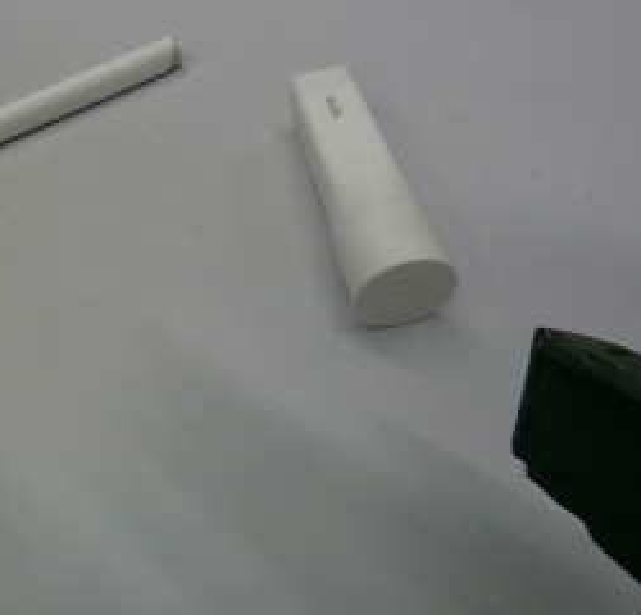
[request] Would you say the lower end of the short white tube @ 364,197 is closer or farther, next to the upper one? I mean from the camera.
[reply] closer
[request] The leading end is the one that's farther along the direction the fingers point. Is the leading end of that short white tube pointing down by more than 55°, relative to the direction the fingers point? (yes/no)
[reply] no
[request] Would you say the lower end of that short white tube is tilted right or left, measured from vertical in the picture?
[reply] right
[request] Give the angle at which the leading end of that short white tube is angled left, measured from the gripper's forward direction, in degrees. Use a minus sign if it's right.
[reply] 6
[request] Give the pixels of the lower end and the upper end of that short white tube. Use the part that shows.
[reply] 416,322 and 311,68
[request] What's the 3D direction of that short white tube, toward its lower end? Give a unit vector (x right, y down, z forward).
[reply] [0.22, 0.79, -0.57]
